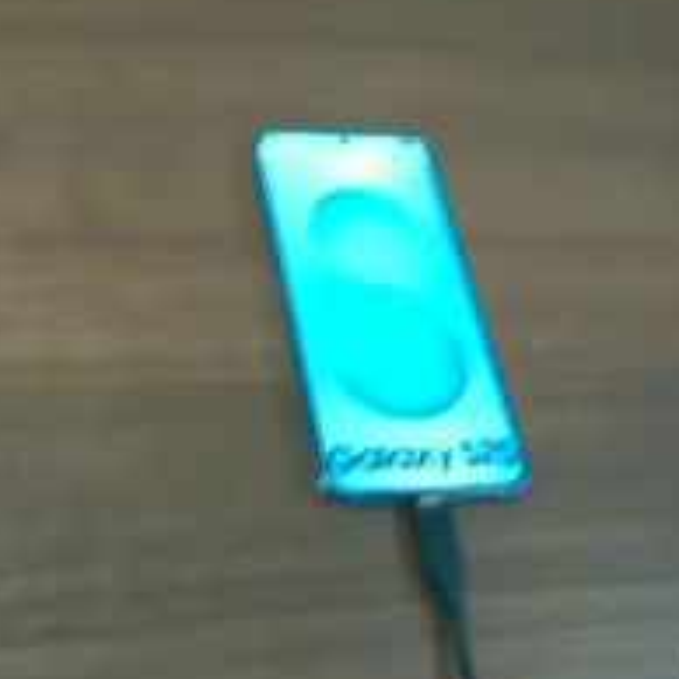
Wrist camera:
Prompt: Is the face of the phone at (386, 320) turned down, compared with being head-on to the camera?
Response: No.

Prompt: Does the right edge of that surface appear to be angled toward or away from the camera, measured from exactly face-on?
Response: Away.

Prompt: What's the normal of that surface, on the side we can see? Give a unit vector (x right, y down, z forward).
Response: x=0.28, y=-0.53, z=-0.80

